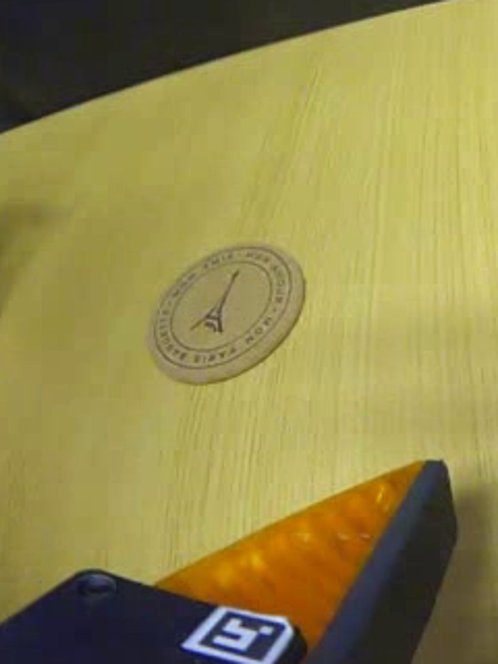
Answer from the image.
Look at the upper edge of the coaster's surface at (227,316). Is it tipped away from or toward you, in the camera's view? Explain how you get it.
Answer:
Normal (right, down, forward): [-0.47, -0.56, -0.68]
Result: Away.
